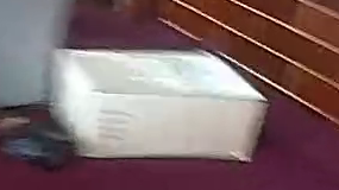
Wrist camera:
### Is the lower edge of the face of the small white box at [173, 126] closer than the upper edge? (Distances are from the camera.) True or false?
False.

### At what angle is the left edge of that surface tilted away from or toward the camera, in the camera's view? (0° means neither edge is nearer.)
Toward by 20 deg.

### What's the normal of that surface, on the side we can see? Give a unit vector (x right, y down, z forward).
(0.33, 0.26, -0.91)

